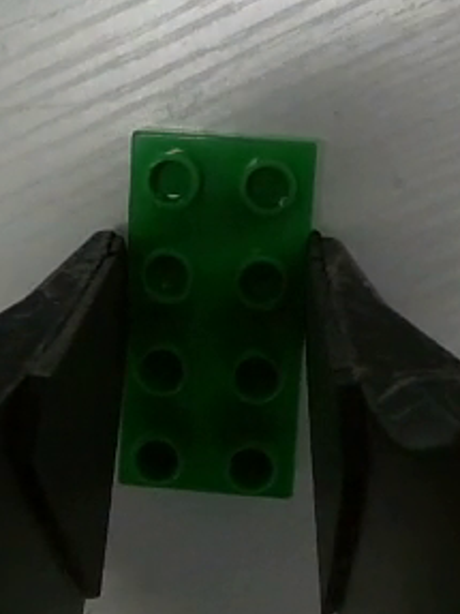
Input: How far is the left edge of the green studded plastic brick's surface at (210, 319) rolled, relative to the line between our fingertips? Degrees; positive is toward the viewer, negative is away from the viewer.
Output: -1
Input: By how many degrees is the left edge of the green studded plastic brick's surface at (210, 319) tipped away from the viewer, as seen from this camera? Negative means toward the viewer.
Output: 4
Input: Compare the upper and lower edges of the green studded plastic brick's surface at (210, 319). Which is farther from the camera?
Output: Lower
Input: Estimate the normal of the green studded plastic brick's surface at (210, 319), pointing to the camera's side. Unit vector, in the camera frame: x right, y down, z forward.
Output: x=-0.05, y=0.26, z=-0.96
